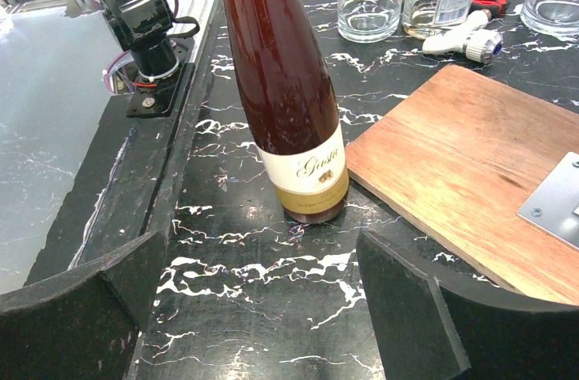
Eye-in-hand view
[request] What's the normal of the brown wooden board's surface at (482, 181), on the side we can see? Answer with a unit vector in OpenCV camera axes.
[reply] x=-0.10, y=-0.57, z=-0.81
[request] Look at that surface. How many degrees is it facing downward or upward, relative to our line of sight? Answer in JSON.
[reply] {"direction": "up", "degrees": 38}
